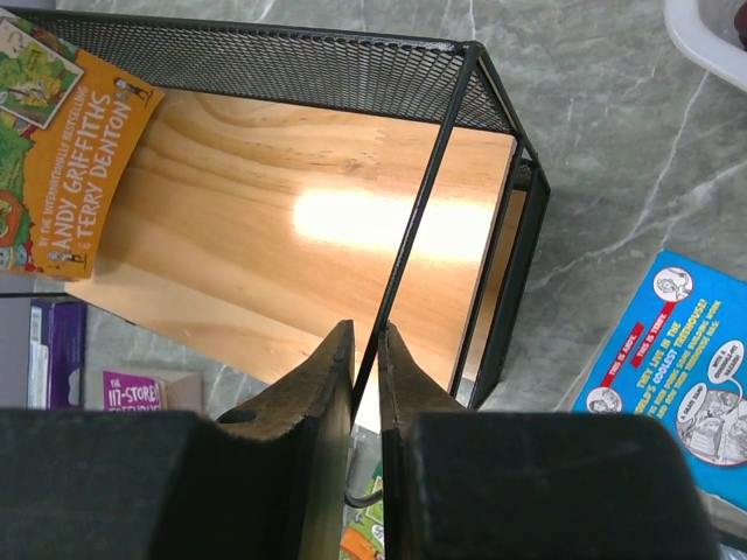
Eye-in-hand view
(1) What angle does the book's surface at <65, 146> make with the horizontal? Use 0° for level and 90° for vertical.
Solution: 75 deg
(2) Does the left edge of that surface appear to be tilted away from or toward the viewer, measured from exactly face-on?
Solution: toward the viewer
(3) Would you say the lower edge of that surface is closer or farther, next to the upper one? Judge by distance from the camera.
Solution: farther
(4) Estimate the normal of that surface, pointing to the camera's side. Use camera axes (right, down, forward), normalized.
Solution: x=0.68, y=0.44, z=-0.59
